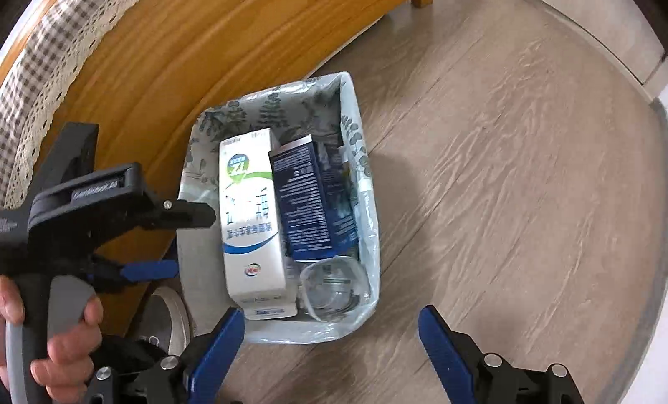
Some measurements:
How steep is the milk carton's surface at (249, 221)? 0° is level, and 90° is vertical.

6 degrees.

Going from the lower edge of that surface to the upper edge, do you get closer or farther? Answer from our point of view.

Farther.

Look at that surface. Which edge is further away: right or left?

The left edge.

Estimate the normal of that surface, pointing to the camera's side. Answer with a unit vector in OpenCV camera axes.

[-0.13, -0.23, -0.96]

